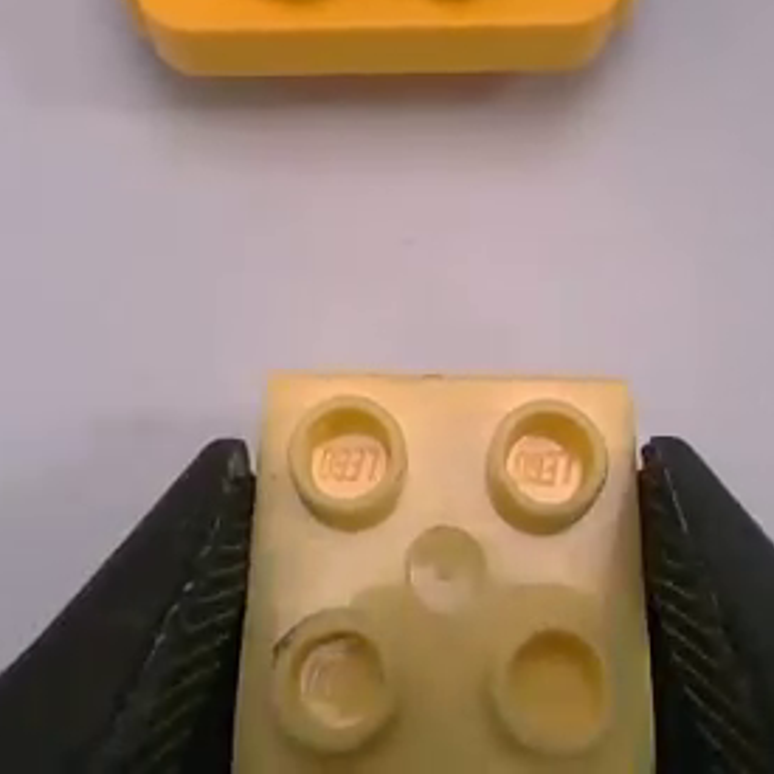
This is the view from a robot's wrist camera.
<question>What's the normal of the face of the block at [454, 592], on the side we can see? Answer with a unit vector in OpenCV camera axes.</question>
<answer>x=-0.02, y=-0.29, z=-0.96</answer>
